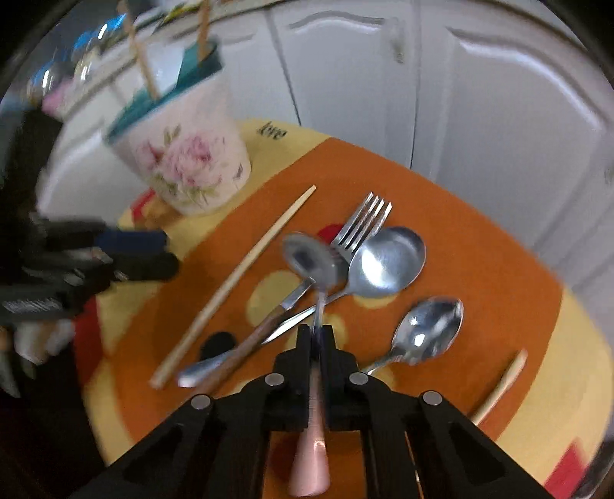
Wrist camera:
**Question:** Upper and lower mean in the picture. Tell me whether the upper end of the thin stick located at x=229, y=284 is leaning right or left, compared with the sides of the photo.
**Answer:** Right.

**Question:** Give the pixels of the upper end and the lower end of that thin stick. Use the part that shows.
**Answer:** x=314, y=185 and x=154, y=388

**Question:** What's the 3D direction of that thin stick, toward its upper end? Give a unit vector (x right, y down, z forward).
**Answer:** x=0.59, y=-0.74, z=0.33

